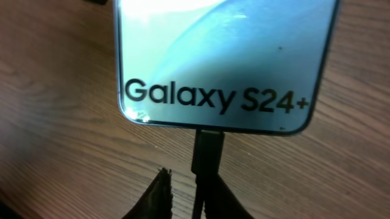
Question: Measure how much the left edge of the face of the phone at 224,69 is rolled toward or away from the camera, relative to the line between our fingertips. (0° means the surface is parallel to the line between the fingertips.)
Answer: away by 5°

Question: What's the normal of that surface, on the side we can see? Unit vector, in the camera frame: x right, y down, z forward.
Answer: [-0.09, 0.27, -0.96]

